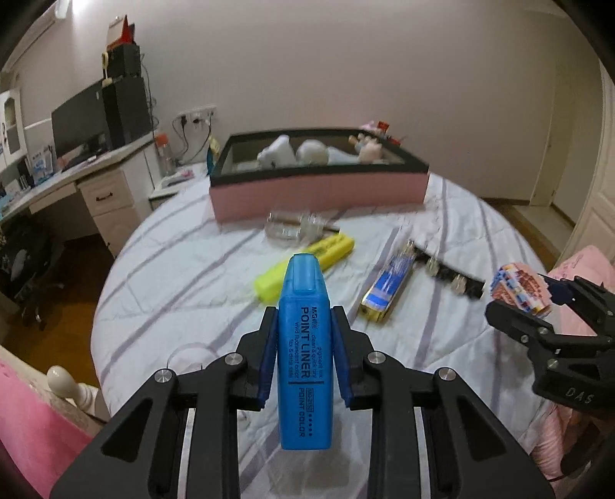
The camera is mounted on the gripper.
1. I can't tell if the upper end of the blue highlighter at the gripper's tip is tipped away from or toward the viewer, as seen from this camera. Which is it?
Away.
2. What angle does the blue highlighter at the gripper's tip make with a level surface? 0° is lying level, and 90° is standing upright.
16 degrees.
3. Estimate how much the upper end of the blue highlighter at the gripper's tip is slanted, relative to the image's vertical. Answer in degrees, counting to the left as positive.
1
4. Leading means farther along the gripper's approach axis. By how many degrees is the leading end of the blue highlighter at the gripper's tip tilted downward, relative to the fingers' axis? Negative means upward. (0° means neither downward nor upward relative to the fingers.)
-40
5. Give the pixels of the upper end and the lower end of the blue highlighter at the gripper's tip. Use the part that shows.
303,253 and 306,450
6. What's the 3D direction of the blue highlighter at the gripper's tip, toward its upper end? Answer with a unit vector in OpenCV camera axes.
x=-0.03, y=-0.81, z=0.58
